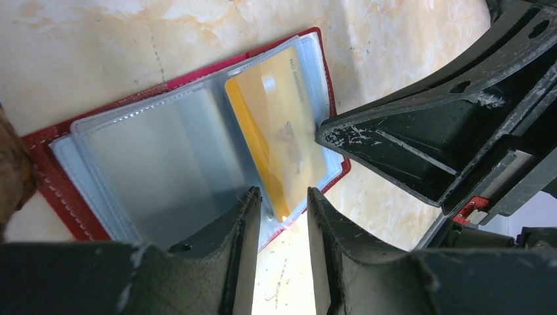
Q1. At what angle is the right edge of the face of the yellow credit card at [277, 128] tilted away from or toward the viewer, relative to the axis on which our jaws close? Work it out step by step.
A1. Normal (right, down, forward): [0.74, 0.10, -0.66]
Line between the fingertips: [1.00, 0.00, -0.02]
Result: Away by 49°.

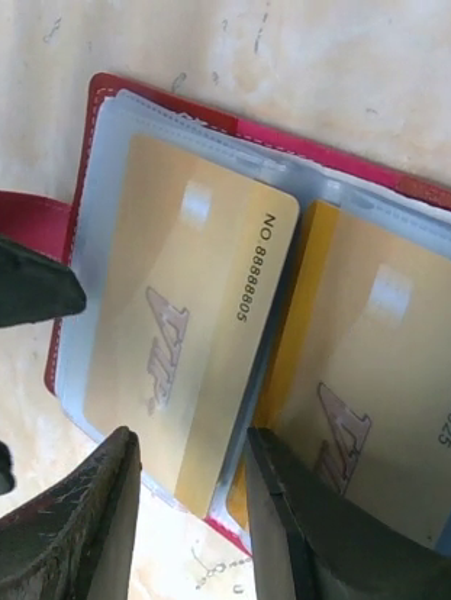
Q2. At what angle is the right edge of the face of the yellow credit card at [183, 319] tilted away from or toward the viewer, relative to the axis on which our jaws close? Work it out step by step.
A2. Normal (right, down, forward): [-0.69, 0.06, -0.72]
Line between the fingertips: [1.00, 0.01, 0.03]
Result: Toward by 46°.

